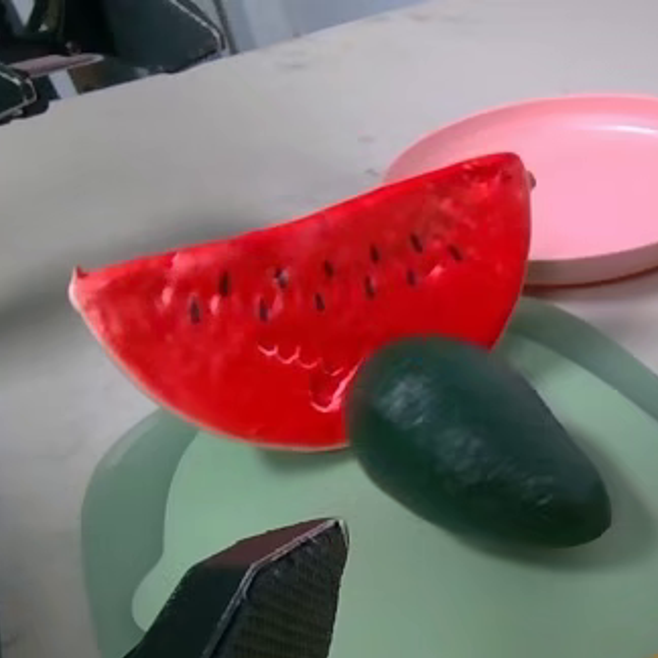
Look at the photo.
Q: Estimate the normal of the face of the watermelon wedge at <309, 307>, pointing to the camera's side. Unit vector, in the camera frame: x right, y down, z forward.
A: x=0.12, y=0.02, z=-0.99
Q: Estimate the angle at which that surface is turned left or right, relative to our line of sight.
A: 6° right
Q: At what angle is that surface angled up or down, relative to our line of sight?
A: 0°
